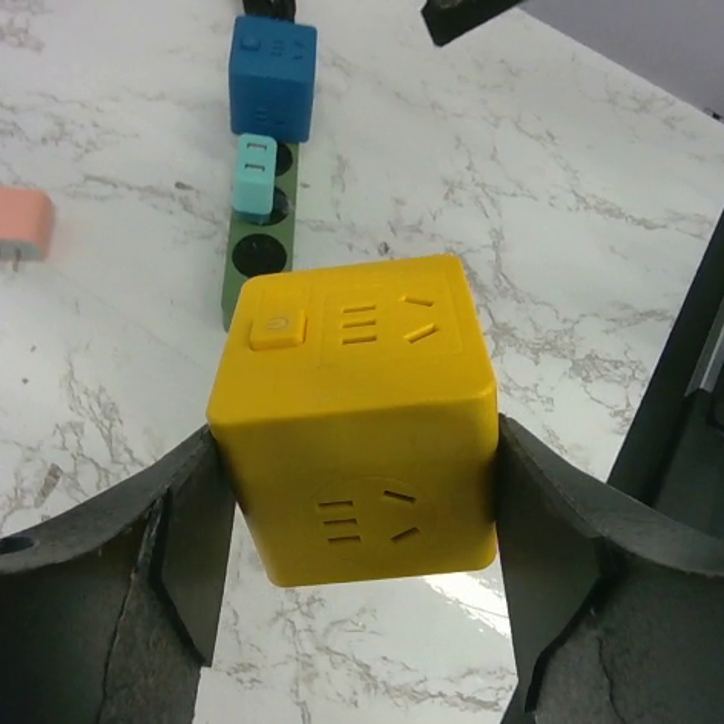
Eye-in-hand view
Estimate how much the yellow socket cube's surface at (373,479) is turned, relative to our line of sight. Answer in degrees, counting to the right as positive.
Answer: 2
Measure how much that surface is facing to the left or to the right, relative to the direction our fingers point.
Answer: Right by 2 deg
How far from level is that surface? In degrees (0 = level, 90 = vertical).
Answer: 58 deg
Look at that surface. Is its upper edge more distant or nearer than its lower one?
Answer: Nearer
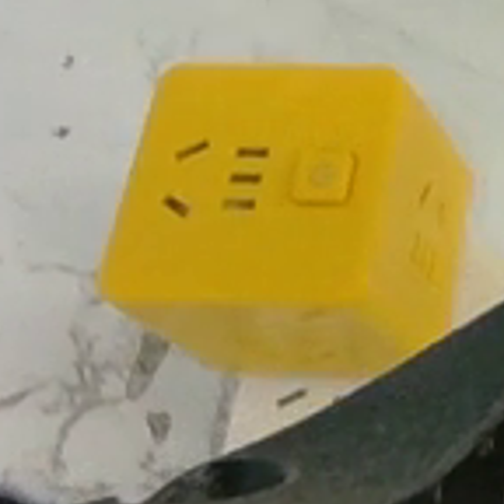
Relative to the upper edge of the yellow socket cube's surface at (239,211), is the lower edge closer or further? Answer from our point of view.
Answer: Closer
